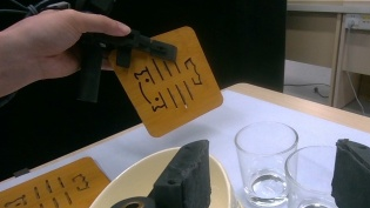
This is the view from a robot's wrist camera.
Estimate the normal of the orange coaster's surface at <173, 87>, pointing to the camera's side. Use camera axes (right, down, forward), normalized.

[0.30, -0.03, -0.95]

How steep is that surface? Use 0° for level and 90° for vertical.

70 deg

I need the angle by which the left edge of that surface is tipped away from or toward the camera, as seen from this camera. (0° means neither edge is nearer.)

toward by 15 deg

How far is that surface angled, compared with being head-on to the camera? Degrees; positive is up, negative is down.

5

